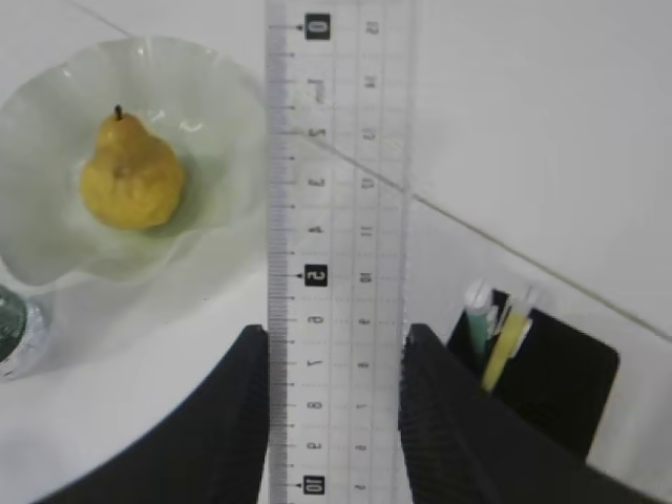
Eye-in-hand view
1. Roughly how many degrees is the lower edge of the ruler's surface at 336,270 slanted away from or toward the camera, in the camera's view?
14° away
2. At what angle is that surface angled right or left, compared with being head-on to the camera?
6° right
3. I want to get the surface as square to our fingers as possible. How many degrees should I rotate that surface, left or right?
turn it 4° left
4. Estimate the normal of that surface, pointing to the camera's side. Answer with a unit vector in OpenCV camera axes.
[0.09, 0.20, -0.98]
